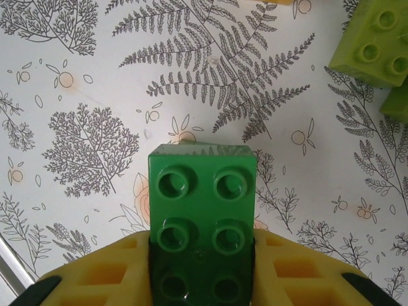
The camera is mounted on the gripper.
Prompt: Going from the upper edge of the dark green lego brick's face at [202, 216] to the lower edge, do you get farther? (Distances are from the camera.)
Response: Yes.

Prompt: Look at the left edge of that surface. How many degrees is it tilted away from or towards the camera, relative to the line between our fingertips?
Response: Away by 2 degrees.

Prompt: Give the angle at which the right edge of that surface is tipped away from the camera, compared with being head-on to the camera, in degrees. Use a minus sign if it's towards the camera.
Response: -1

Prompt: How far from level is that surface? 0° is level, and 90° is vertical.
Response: 4 degrees.

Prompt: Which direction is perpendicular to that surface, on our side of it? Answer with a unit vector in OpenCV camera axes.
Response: (-0.01, 0.13, -0.99)

